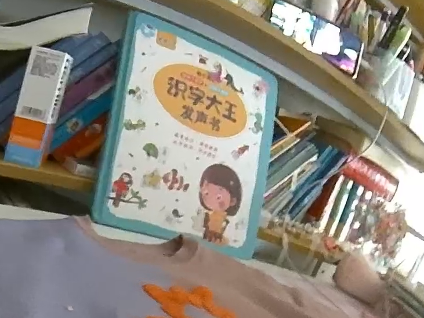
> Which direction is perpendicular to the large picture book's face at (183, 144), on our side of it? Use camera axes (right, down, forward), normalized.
x=0.58, y=-0.07, z=-0.81
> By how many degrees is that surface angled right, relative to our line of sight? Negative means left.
32
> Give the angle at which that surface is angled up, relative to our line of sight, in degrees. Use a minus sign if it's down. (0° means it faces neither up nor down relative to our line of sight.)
7
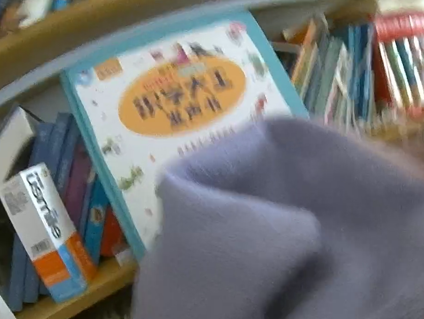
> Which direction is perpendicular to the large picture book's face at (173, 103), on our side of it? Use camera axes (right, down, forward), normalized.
x=0.17, y=-0.26, z=-0.95
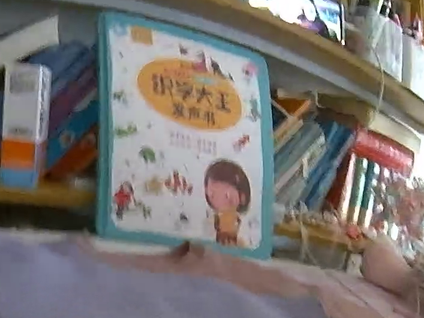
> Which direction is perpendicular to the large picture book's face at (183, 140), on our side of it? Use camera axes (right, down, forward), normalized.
x=0.52, y=-0.14, z=-0.84
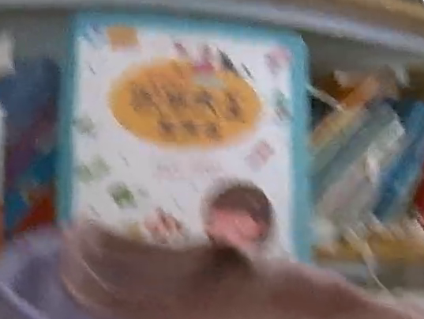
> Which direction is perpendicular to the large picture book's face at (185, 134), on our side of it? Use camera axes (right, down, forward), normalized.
x=0.33, y=-0.22, z=-0.92
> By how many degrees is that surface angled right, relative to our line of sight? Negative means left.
17
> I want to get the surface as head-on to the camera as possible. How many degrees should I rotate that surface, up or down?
Turn it 16° down
